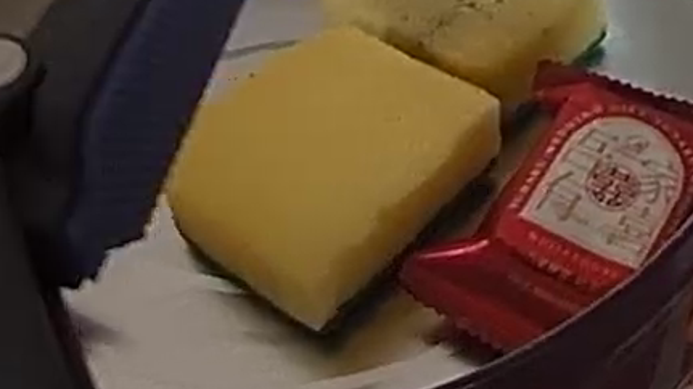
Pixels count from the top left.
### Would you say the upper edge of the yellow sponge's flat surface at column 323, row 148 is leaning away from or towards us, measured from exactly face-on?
away

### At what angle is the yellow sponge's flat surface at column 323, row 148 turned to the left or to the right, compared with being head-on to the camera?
left by 6 deg

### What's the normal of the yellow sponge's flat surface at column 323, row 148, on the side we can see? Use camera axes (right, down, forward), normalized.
(-0.07, -0.56, -0.82)

